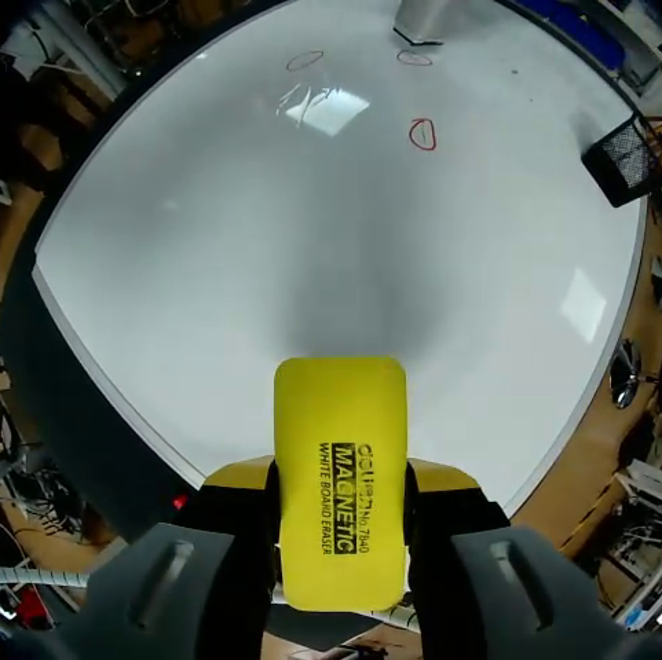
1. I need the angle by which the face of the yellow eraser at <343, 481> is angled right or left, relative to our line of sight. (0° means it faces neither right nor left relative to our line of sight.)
0°
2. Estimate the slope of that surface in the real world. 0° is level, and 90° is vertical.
16°
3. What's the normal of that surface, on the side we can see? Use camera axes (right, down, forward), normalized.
(-0.04, -0.29, -0.96)
